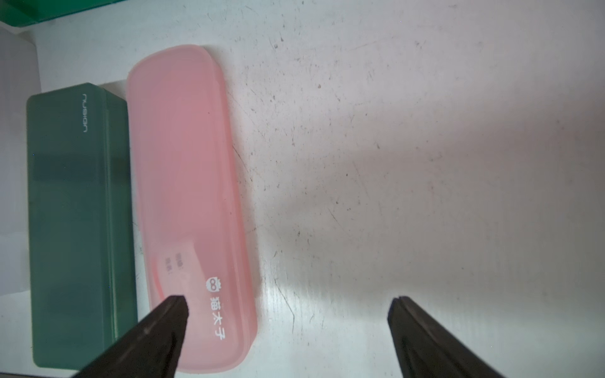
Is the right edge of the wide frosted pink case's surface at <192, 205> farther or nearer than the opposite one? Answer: nearer
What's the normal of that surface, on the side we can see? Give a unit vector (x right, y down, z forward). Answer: (-0.10, -0.03, -0.99)
